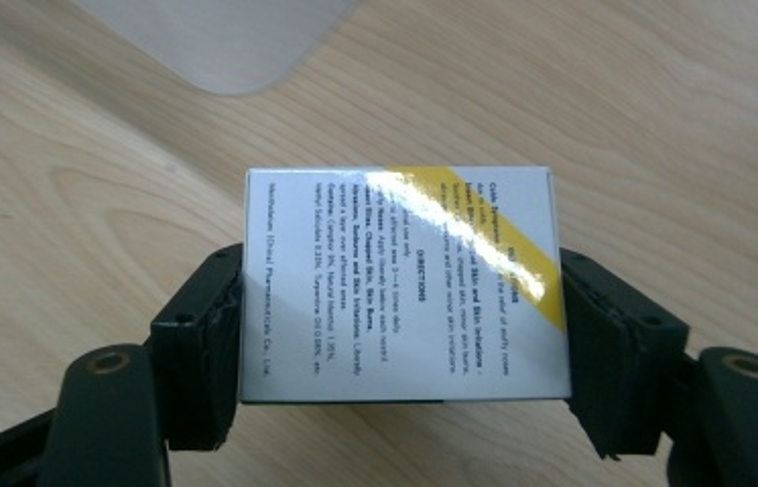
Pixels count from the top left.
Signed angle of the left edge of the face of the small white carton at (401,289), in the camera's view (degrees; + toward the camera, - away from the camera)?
6
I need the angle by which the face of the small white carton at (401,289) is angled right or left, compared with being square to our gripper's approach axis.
Left by 1°.
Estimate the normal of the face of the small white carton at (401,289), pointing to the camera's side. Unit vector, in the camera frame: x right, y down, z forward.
x=0.05, y=-0.22, z=-0.97
